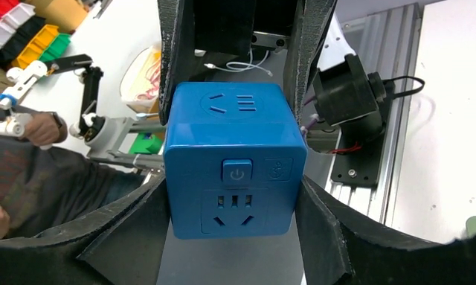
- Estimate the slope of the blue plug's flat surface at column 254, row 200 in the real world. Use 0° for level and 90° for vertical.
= 78 degrees.
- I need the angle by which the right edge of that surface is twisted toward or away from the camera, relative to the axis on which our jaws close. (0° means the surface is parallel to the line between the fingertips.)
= 5 degrees away from the camera.
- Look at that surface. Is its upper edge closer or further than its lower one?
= Closer.
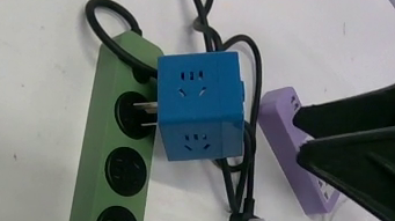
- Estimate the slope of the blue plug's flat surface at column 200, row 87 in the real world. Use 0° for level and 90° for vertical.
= 50 degrees.
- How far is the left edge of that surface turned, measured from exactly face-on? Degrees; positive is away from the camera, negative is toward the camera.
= 4
